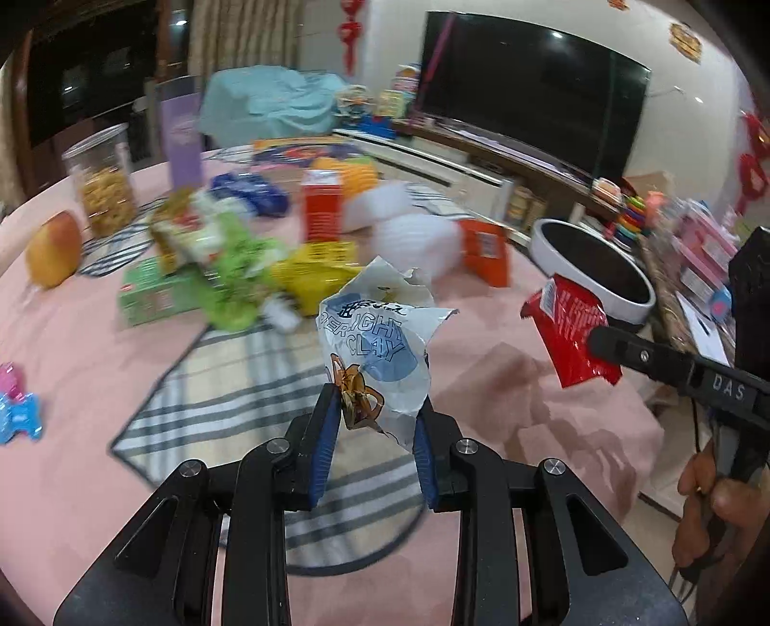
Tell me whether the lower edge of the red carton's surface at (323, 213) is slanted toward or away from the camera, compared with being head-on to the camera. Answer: Away from the camera
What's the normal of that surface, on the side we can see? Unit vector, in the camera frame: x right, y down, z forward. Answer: x=0.22, y=0.70, z=-0.68
